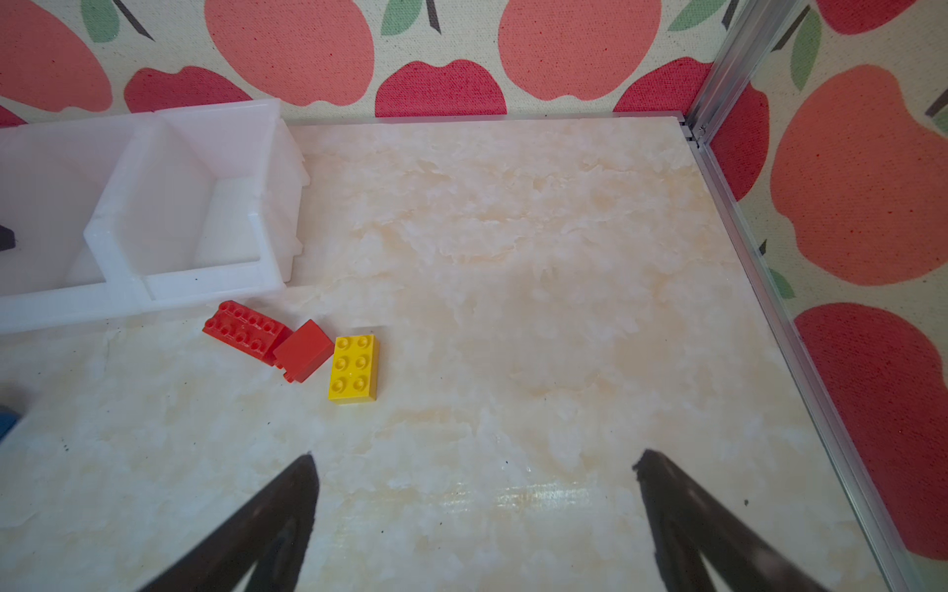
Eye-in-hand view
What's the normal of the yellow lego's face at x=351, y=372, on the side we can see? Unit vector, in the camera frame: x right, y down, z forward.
[0.00, -0.46, -0.89]
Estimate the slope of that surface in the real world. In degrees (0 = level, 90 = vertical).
1°.
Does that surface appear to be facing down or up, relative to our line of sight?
Up.
